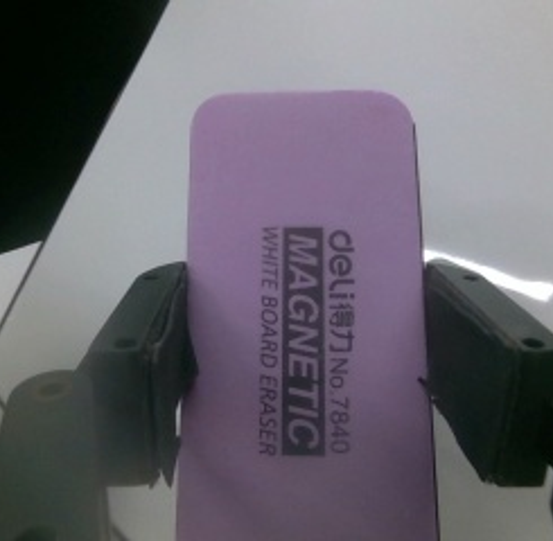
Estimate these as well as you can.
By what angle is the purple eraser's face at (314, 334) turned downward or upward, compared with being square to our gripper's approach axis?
up by 25 degrees
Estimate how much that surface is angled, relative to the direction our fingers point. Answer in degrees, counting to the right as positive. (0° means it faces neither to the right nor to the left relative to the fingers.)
-3
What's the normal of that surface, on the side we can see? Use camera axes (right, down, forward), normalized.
(-0.01, -0.13, -0.99)
